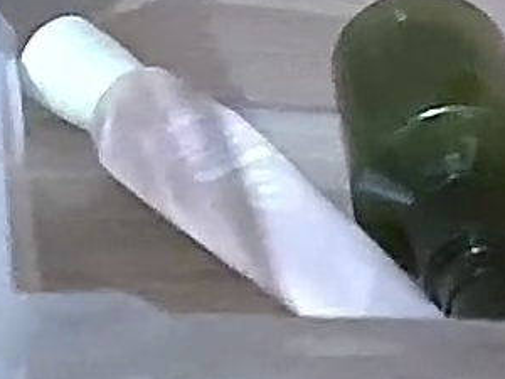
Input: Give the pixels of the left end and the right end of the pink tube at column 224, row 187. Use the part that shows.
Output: column 28, row 39 and column 412, row 344
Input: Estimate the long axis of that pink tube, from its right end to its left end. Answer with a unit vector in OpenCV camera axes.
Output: x=-0.70, y=-0.56, z=0.45
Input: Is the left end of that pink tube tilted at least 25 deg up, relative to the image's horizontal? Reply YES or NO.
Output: YES
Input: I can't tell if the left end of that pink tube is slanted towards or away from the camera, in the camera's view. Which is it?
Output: Away.
